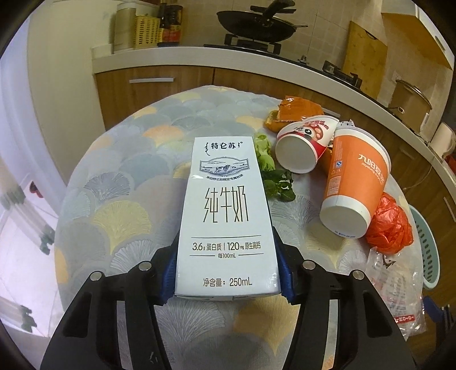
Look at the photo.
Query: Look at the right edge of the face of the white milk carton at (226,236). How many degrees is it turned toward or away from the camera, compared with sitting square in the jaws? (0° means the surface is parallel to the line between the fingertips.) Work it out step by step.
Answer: Normal (right, down, forward): [0.03, -0.65, -0.76]
Line between the fingertips: [1.00, 0.01, 0.01]
Result: 1 deg away
